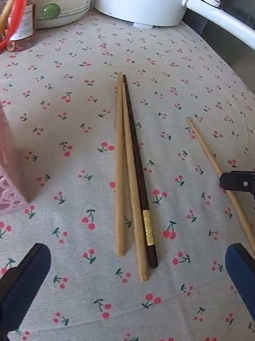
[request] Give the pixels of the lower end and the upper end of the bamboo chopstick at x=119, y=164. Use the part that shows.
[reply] x=120, y=255 and x=120, y=72
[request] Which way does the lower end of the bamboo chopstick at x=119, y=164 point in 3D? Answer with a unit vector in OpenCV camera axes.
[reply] (0.02, 0.88, -0.48)
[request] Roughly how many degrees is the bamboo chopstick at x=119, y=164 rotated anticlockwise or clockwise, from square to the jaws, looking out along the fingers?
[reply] Anticlockwise by 3 degrees.
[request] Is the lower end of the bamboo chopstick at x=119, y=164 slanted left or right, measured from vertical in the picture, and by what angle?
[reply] 0 degrees.
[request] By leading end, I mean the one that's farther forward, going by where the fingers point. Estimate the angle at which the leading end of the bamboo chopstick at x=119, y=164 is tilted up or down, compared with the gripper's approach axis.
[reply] Up by 51 degrees.
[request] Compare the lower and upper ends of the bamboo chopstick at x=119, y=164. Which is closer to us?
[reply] The lower end.
